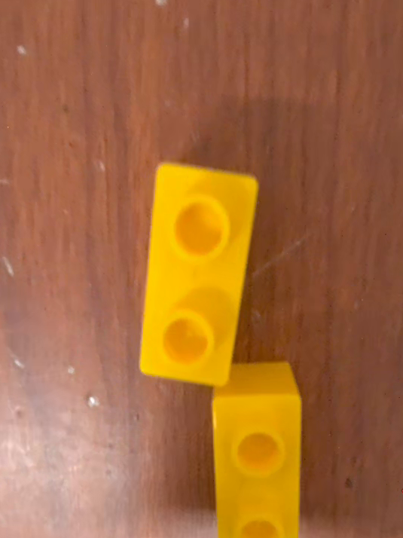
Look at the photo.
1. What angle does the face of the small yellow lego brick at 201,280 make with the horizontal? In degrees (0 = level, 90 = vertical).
2°
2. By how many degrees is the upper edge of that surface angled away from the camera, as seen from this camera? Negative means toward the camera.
-9
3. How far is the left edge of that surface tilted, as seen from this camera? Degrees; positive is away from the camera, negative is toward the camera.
1
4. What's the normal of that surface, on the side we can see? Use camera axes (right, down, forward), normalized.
x=-0.03, y=0.14, z=-0.99
